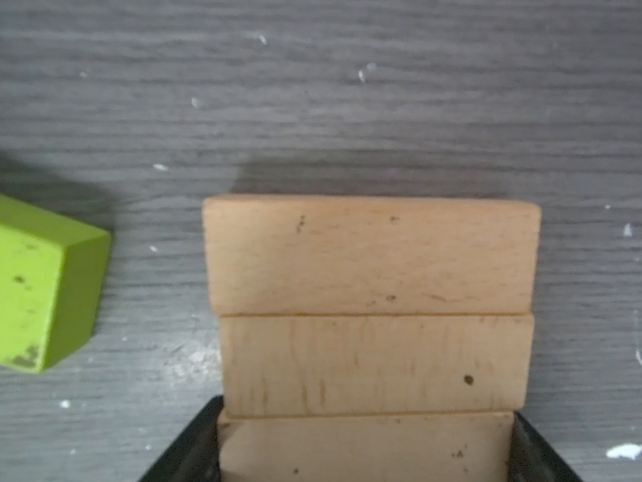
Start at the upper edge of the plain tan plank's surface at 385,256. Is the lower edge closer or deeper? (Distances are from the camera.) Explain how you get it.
Normal (right, down, forward): [-0.12, 0.18, -0.98]
Result: Deeper
